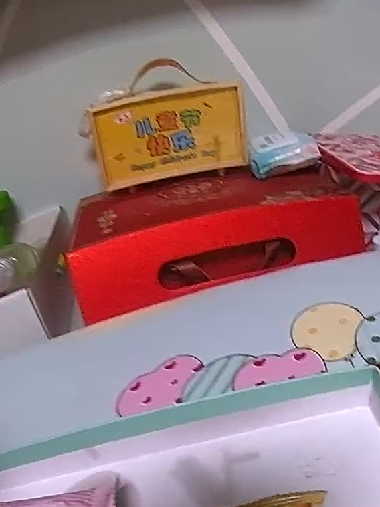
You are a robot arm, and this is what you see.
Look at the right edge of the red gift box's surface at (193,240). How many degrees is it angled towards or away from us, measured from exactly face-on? away by 6°
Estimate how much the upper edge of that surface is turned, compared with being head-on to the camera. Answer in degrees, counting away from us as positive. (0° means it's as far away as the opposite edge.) 3
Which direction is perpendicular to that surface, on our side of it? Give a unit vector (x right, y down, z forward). (0.10, -0.03, -0.99)
